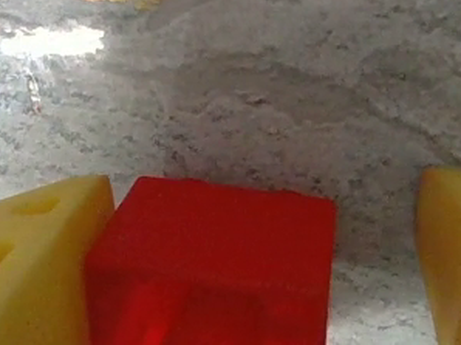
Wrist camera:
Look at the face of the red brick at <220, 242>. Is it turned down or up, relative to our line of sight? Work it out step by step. Normal (right, down, forward): [0.00, -0.83, -0.55]
Result: Up.
